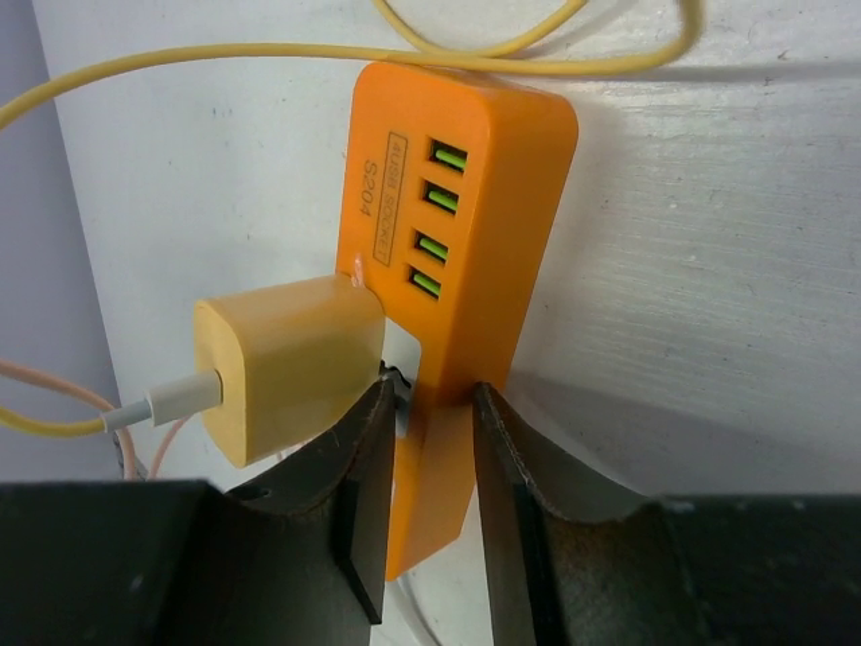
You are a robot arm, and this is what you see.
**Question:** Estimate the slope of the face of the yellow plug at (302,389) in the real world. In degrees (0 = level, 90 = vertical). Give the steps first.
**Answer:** Normal (right, down, forward): [0.66, 0.43, -0.62]
Up: [-0.73, 0.22, -0.65]
Result: 89 deg

